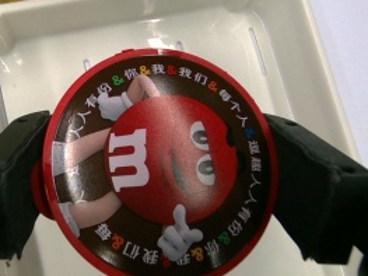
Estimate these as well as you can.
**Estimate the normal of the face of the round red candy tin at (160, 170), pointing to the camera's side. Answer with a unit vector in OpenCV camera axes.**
(0.26, -0.07, -0.96)

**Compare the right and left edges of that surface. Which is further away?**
right

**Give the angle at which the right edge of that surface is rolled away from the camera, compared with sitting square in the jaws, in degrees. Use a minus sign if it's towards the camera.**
3

